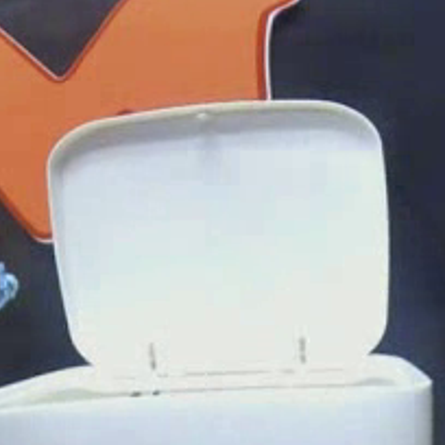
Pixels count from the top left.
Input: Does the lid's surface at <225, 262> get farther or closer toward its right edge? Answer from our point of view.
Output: closer
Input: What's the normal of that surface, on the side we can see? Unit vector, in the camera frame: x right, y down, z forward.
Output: x=-0.20, y=-0.05, z=-0.98
